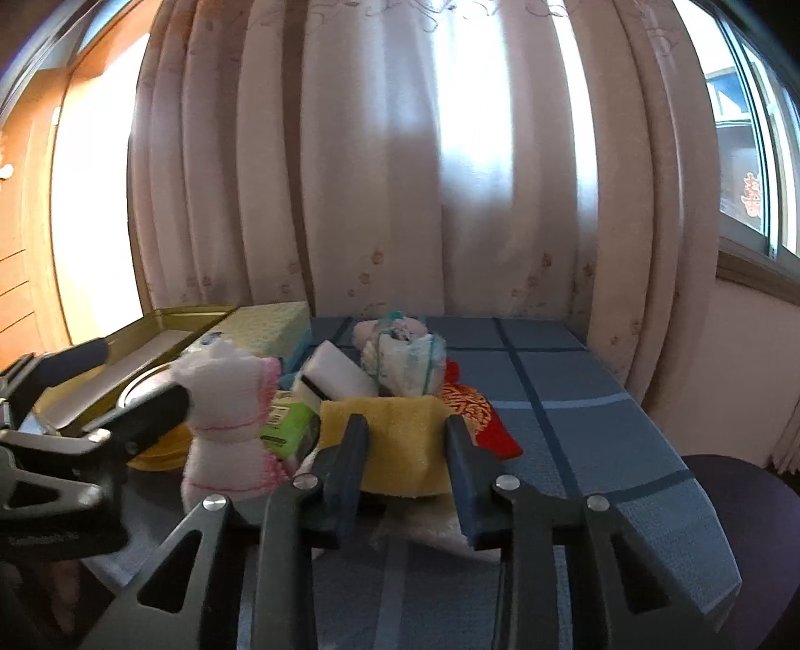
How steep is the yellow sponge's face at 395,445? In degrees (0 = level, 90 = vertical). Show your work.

Normal (right, down, forward): [-0.35, -0.37, -0.86]
Up: [-0.02, -0.93, -0.36]
Result: 49°

